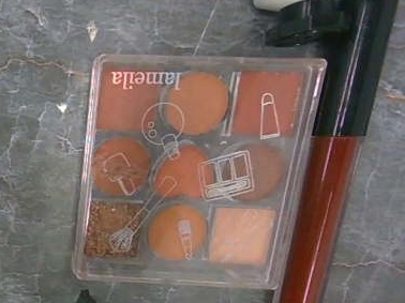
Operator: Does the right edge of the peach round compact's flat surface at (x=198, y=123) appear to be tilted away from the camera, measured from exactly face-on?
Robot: Yes
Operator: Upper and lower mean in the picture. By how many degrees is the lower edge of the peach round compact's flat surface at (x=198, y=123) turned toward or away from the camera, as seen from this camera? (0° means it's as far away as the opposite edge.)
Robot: 6 degrees away
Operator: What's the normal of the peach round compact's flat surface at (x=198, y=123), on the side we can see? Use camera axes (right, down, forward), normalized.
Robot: [0.44, 0.14, -0.89]
